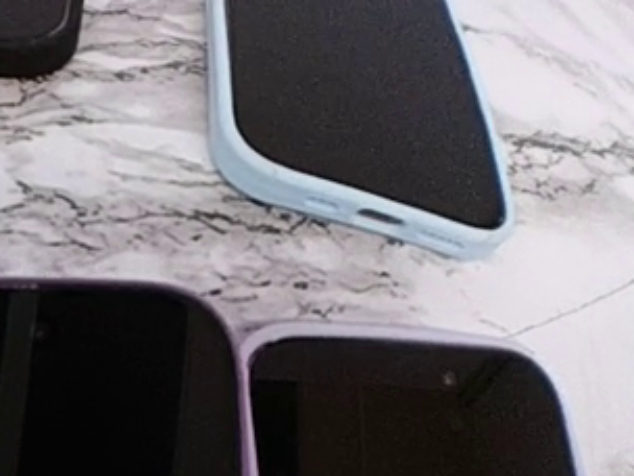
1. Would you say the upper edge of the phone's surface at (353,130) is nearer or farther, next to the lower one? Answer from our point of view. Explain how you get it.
Normal (right, down, forward): [0.38, -0.56, -0.74]
Result: farther
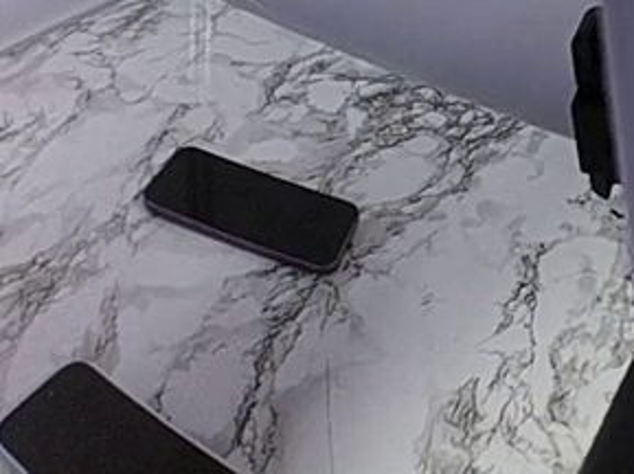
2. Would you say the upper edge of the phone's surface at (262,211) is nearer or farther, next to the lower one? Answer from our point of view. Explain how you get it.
Normal (right, down, forward): [0.05, -0.72, -0.69]
Result: farther
